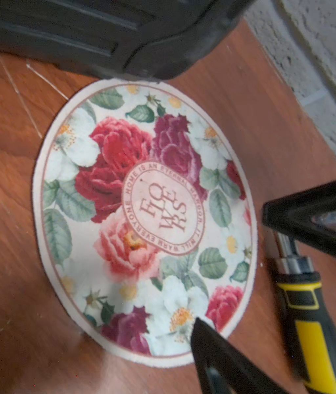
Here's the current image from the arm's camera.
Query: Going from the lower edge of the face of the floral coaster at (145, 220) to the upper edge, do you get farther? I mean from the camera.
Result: yes
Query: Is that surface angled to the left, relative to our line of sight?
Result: no
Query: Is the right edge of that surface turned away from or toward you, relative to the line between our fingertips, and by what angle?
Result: 21° away
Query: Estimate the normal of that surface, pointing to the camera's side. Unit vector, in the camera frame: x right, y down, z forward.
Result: [0.66, -0.22, -0.72]
